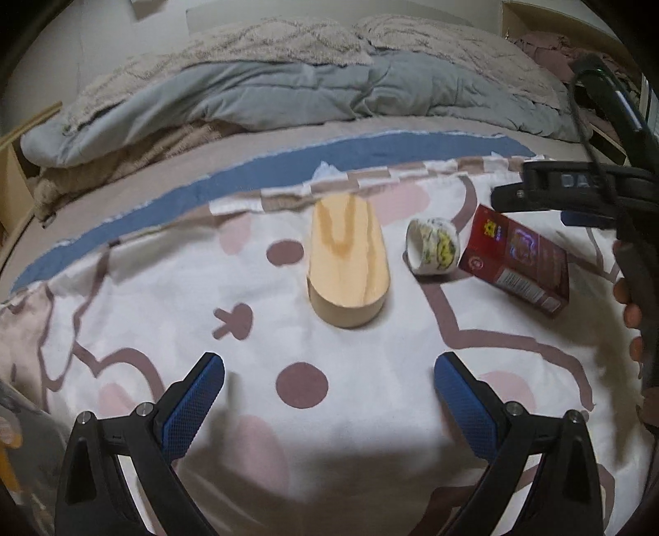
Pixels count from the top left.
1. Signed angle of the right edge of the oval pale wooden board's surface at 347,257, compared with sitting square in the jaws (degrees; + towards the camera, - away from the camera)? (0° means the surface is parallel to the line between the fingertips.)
1
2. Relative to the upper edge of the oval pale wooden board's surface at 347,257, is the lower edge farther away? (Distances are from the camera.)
No.
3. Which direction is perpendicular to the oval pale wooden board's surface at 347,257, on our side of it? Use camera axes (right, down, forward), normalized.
[0.01, -0.60, -0.80]
